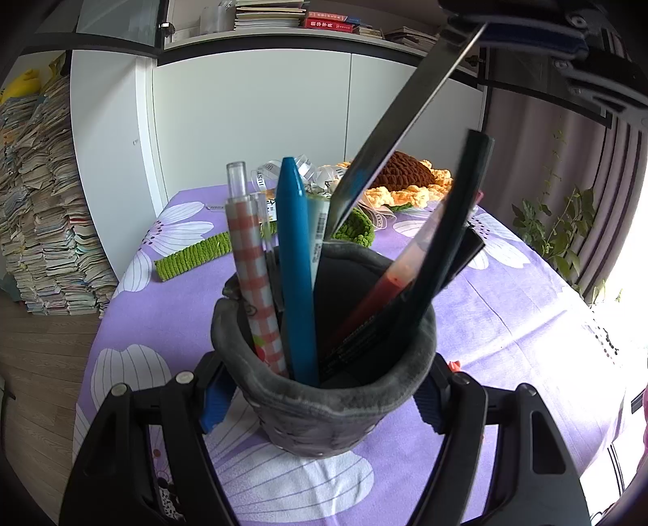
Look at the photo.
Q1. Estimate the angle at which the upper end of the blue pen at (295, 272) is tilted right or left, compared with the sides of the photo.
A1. 4 degrees left

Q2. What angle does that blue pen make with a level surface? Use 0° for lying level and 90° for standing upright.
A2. 64 degrees

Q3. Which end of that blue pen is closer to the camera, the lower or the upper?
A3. Upper

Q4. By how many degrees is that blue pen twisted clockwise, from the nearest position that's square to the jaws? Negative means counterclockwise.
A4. -3

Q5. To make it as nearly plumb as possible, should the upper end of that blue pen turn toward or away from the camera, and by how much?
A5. Turn it 26 degrees toward the camera

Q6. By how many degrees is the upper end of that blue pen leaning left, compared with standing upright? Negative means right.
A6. 3

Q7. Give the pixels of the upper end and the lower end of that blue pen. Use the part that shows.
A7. (289, 157) and (307, 387)

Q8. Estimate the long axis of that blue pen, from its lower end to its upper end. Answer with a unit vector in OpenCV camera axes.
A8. (-0.05, -0.98, -0.20)

